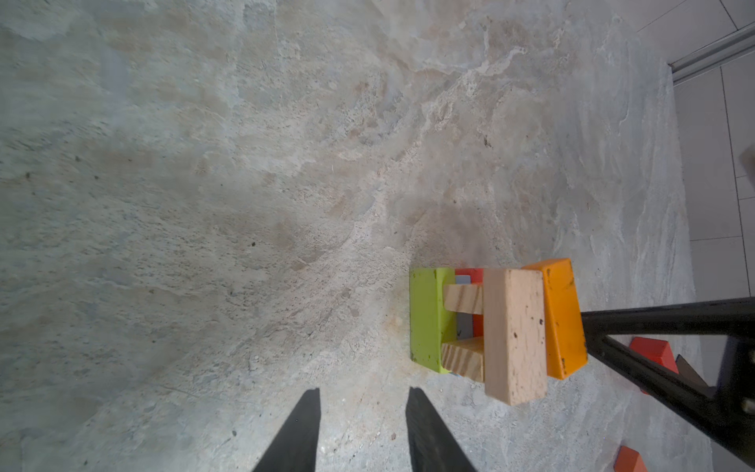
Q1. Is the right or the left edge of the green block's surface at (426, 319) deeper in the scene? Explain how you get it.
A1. Normal (right, down, forward): x=-0.86, y=-0.07, z=-0.50
Result: the left edge

